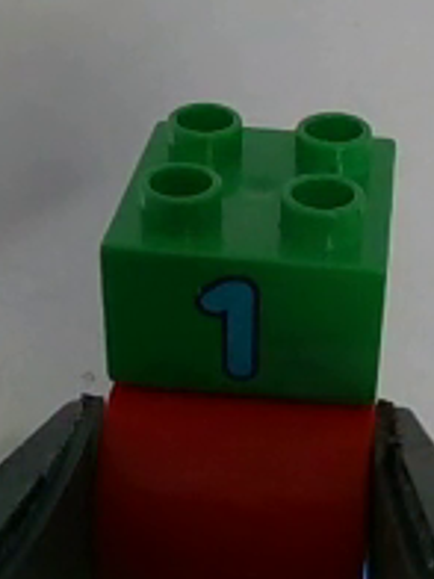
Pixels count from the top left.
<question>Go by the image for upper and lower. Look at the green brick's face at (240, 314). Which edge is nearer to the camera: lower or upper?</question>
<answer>the upper edge</answer>
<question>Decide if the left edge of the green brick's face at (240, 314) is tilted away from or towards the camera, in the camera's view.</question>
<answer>away from the camera</answer>
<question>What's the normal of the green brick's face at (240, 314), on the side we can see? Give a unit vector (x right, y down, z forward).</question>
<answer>(-0.17, 0.55, -0.82)</answer>
